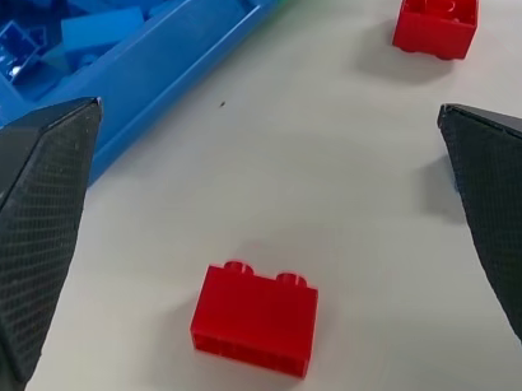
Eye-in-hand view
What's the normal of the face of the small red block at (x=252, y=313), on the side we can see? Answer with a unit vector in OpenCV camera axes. (-0.04, -0.49, -0.87)
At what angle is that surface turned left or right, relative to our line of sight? 3 degrees left
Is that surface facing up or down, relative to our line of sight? Up
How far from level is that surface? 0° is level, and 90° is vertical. 5 degrees
